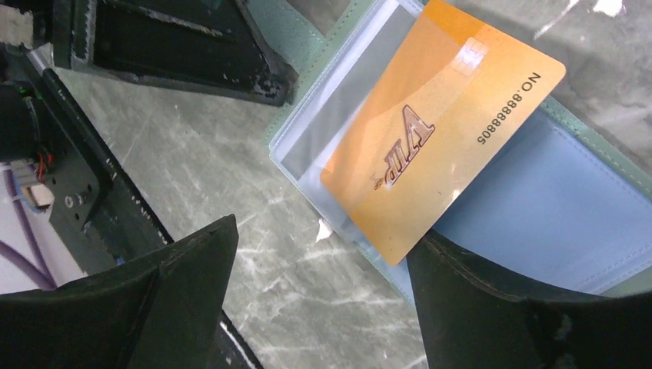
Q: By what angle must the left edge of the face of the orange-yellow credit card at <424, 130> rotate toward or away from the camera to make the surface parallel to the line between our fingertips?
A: Turn it toward the camera by 41 deg.
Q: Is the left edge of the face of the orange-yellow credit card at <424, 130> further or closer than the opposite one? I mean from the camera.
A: Further.
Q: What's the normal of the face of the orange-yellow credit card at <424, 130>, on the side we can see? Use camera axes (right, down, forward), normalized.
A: [-0.68, 0.01, -0.74]
